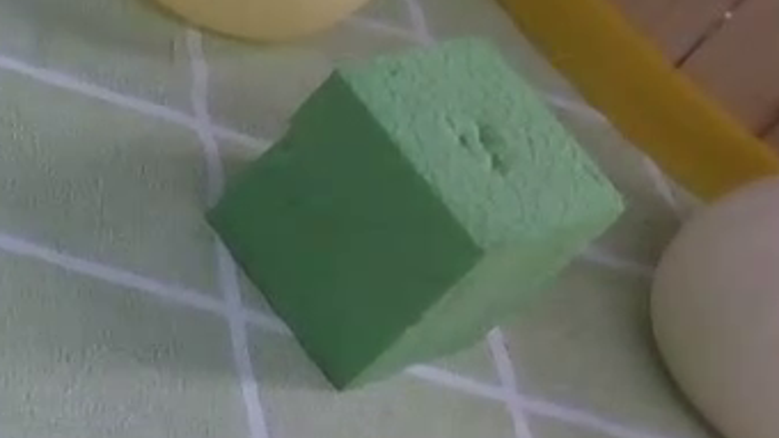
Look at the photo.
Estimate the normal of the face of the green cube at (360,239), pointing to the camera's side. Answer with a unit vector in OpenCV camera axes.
x=-0.56, y=0.18, z=-0.81
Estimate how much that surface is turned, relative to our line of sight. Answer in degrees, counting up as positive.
-13
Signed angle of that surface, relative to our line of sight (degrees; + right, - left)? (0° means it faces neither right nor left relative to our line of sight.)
-36
